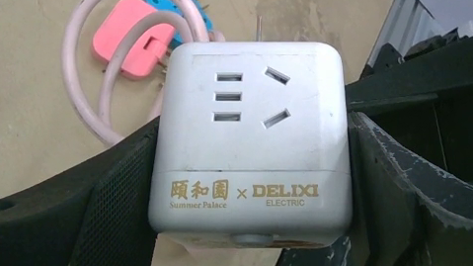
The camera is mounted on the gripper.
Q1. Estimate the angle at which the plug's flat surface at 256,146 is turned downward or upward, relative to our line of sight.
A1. 16 deg upward

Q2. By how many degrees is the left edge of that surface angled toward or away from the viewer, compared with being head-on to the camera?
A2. 1 deg away from the viewer

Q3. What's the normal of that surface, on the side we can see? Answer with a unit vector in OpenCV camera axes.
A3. x=-0.06, y=-0.31, z=-0.95

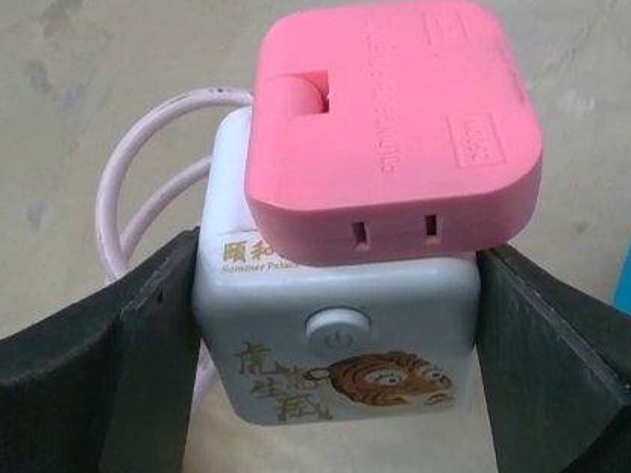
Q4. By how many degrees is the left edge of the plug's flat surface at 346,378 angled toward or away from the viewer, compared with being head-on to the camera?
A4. 3 deg toward the viewer

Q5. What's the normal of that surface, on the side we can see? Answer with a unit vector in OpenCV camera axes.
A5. x=-0.01, y=0.74, z=-0.67

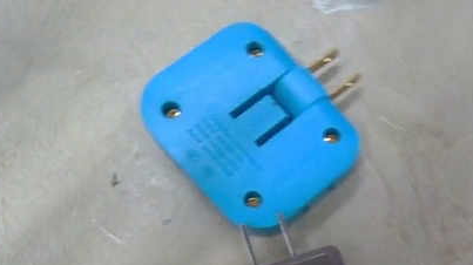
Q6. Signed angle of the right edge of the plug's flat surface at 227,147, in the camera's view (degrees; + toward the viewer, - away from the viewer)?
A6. 7

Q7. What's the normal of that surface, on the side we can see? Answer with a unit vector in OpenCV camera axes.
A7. x=-0.10, y=-0.37, z=-0.92

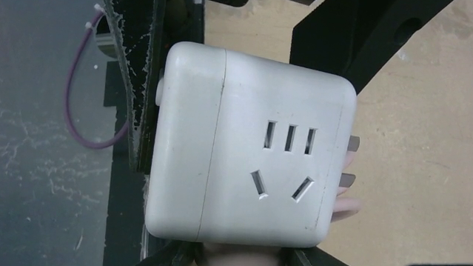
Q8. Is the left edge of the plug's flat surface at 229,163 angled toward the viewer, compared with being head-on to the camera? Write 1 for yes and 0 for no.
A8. 1

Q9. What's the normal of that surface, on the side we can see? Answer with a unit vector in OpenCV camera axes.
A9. x=0.19, y=0.10, z=-0.98

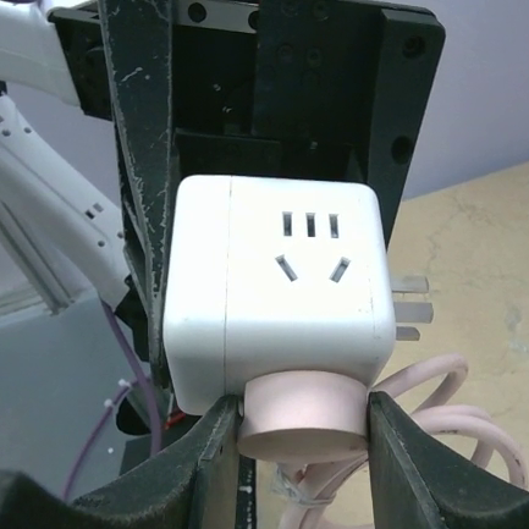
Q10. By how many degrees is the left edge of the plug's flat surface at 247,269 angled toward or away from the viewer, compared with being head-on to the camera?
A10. 3 deg toward the viewer

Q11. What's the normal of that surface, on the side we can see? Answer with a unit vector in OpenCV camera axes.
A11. x=0.08, y=-0.49, z=-0.87

